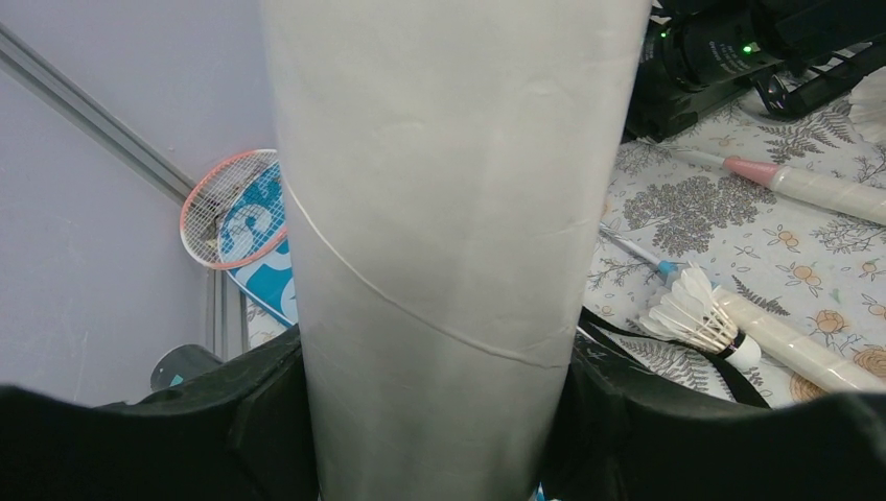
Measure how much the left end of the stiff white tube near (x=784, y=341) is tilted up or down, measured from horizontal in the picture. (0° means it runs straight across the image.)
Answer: up by 34 degrees
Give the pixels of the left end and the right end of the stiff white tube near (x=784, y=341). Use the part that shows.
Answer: (x=713, y=292) and (x=874, y=401)
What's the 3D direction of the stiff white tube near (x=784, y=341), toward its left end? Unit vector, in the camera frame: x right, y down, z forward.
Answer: [-0.55, -0.56, 0.62]
